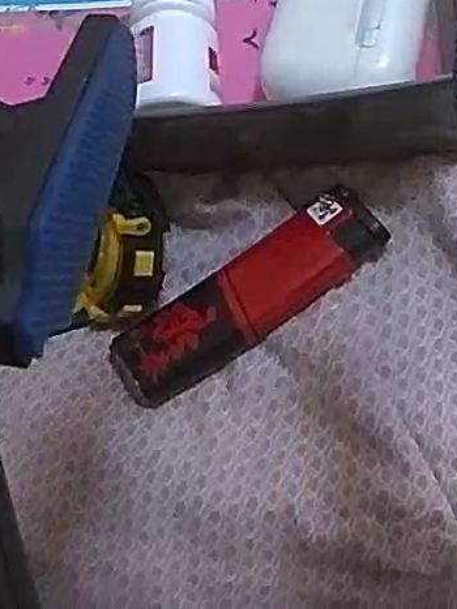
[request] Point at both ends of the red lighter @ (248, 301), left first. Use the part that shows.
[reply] (122, 385) and (369, 209)
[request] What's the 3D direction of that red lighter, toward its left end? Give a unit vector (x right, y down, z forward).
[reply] (-0.79, 0.60, 0.07)
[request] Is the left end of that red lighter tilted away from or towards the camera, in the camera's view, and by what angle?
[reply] away by 3 degrees
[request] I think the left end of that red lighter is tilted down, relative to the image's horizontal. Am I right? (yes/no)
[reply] yes
